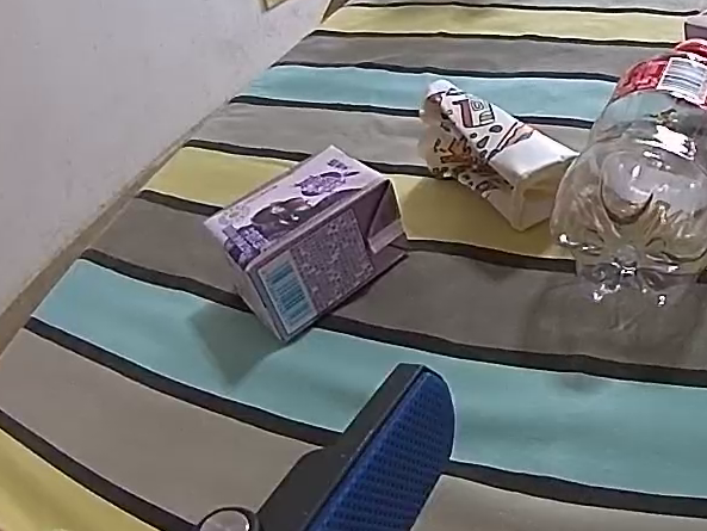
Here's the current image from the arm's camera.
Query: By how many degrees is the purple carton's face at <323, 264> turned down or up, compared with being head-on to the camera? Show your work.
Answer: Normal (right, down, forward): x=0.50, y=0.35, z=-0.79
Result: down by 23 deg
